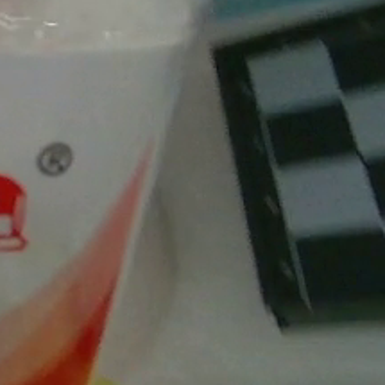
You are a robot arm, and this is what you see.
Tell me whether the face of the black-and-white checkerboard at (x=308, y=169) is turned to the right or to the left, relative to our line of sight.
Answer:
To the left.
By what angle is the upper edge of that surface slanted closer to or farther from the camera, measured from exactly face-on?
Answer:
26 deg farther from the camera.
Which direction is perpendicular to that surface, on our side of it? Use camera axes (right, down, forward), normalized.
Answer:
x=-0.24, y=-0.41, z=-0.88
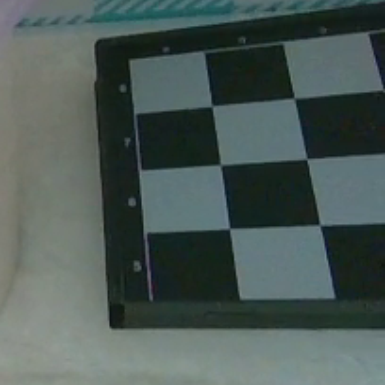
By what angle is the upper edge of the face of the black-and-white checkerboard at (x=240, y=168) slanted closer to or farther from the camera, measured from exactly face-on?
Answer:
32 deg farther from the camera.
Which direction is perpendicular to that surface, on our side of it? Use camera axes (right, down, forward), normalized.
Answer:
x=0.07, y=-0.51, z=-0.86
